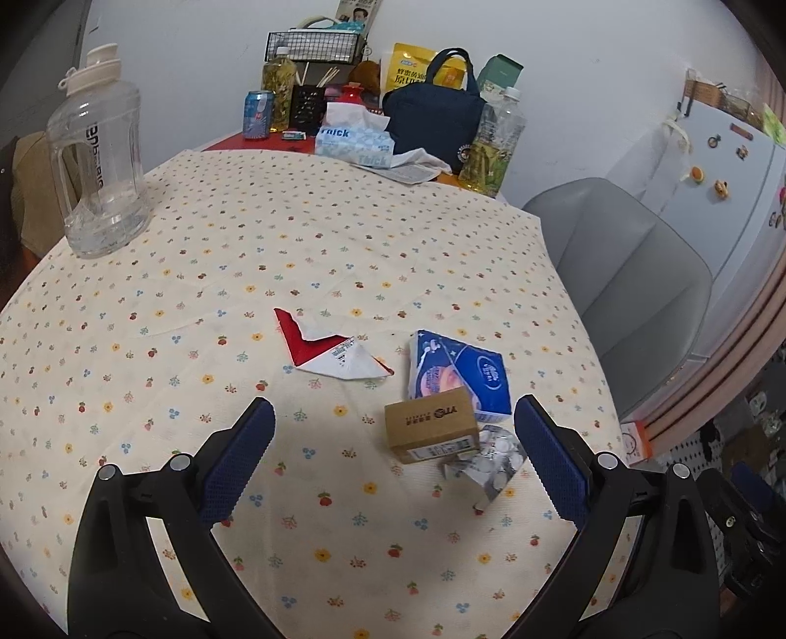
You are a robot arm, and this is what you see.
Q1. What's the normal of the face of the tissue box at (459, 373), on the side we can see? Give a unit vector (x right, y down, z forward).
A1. x=0.31, y=-0.52, z=-0.79

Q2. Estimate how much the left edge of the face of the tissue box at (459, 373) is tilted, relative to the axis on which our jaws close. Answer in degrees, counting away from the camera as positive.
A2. -17

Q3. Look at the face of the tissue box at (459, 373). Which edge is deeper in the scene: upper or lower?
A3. The upper edge

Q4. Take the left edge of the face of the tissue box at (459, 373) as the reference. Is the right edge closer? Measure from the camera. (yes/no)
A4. No

